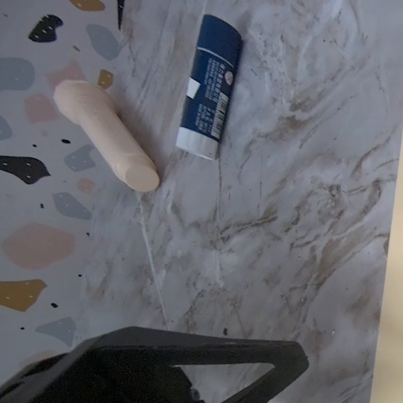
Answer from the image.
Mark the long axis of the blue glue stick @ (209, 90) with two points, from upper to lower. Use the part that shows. (224, 20) and (196, 154)
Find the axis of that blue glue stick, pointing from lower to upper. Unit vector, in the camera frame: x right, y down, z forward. (0.25, -0.97, -0.02)
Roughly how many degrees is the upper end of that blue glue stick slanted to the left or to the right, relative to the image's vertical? 12 degrees right
